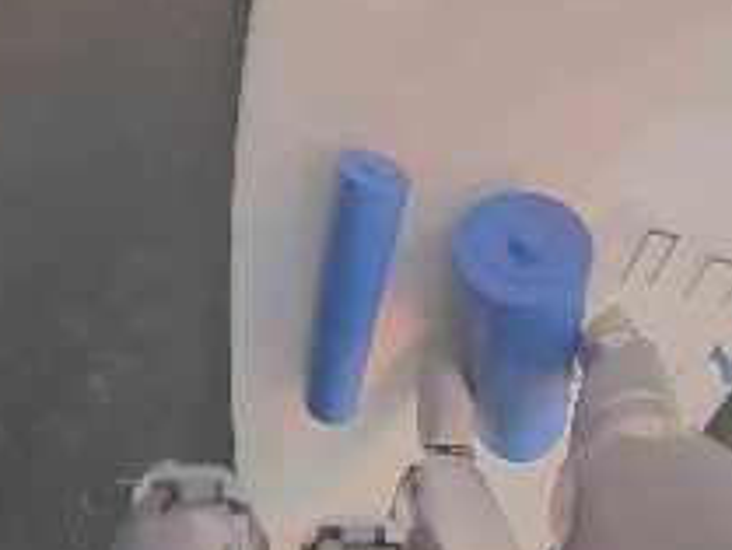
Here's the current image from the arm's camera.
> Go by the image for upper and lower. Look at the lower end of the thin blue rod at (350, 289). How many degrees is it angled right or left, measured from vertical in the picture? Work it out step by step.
Ends: lower (331, 424); upper (377, 153)
Result: left by 9 degrees
